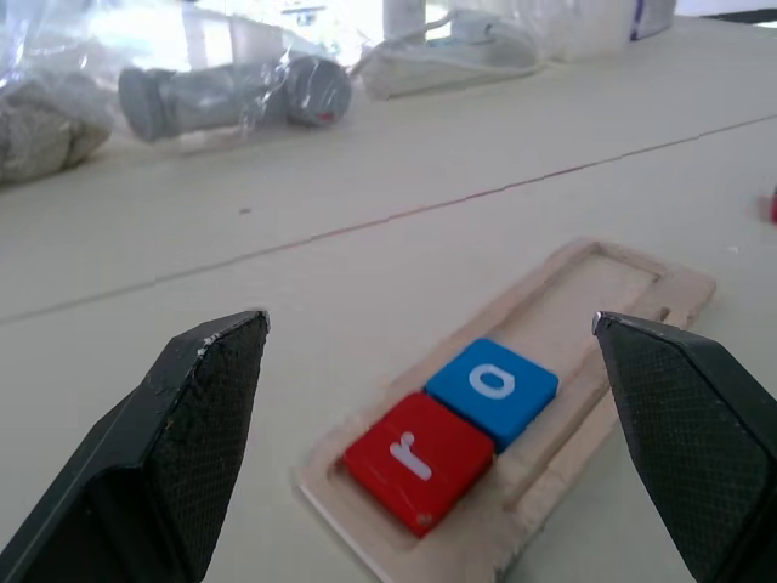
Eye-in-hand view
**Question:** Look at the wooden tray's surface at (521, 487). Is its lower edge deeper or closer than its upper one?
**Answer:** closer

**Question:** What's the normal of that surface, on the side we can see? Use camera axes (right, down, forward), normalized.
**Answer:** x=-0.09, y=-0.78, z=-0.62

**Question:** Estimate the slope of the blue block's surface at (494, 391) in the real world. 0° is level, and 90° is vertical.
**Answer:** 2 degrees

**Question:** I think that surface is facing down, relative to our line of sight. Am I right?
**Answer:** nope

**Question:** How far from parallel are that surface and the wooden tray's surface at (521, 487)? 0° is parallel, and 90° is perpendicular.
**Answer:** 2 degrees

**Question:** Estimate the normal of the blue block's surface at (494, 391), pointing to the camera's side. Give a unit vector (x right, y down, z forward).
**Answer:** x=-0.05, y=-0.78, z=-0.62

